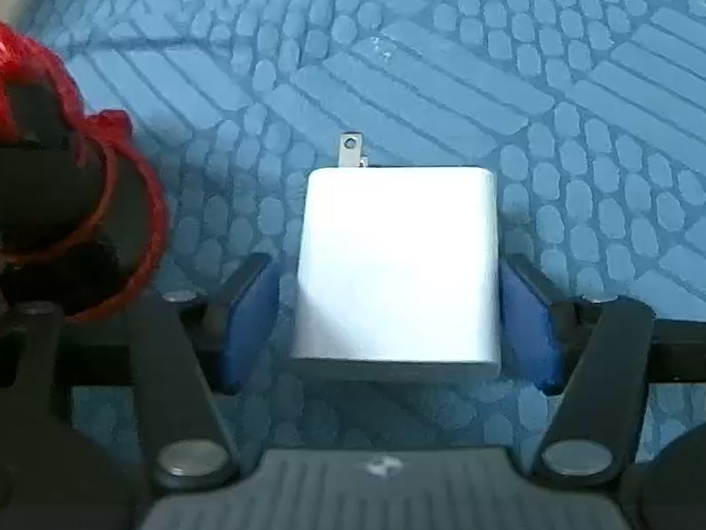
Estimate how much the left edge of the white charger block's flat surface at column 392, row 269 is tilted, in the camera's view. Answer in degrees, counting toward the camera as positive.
-4
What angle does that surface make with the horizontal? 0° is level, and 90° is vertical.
5°.
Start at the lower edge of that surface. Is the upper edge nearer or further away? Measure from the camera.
Further away.
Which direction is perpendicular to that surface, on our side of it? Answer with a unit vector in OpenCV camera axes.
[-0.11, -0.38, -0.92]
